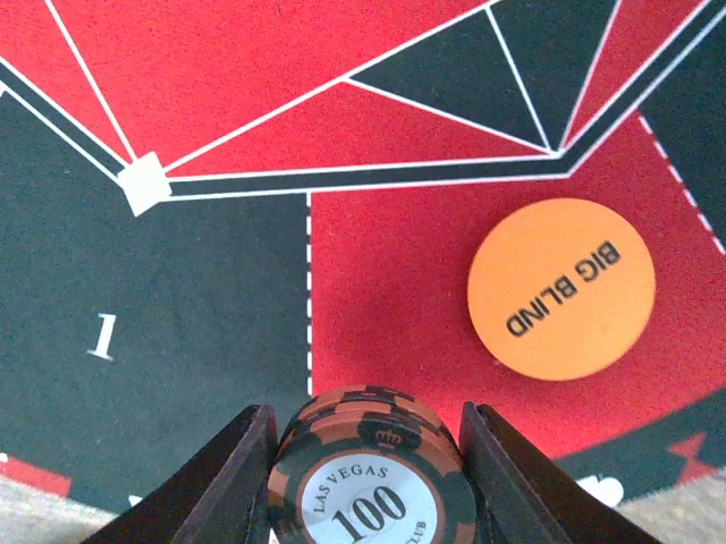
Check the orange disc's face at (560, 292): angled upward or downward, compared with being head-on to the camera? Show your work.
Normal (right, down, forward): [-0.04, 0.11, -0.99]
Result: Downward
